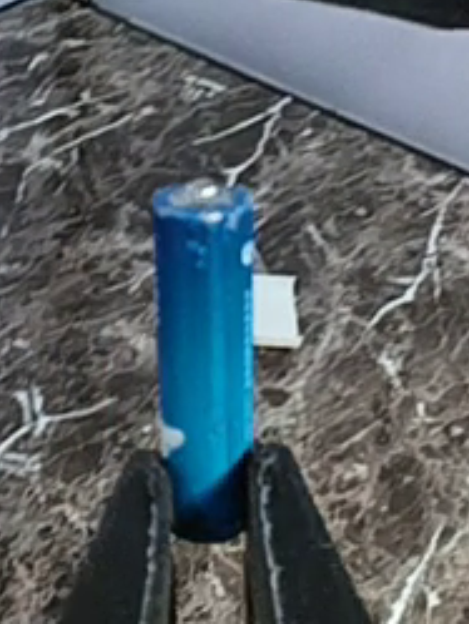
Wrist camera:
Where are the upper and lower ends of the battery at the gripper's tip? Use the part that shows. (203, 181) and (210, 542)
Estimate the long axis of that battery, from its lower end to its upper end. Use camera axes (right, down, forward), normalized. (-0.01, -0.93, -0.37)
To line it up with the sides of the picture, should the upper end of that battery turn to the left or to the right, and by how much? turn it right by 1 degree
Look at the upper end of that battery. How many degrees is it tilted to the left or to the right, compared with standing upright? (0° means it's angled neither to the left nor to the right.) left by 10 degrees
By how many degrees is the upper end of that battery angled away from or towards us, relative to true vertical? away by 24 degrees
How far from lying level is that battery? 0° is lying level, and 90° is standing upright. 64 degrees
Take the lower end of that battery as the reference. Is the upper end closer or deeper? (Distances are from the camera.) closer
